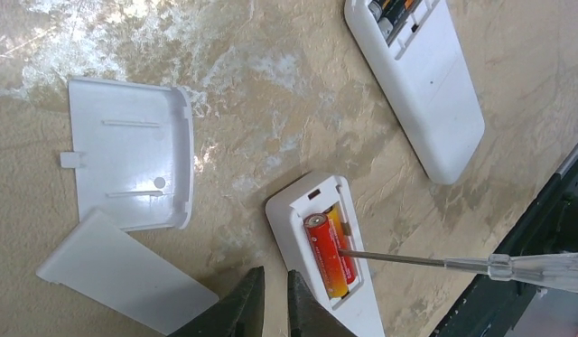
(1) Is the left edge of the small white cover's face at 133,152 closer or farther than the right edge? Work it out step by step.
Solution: Normal (right, down, forward): (0.58, 0.09, -0.81)
Result: Closer.
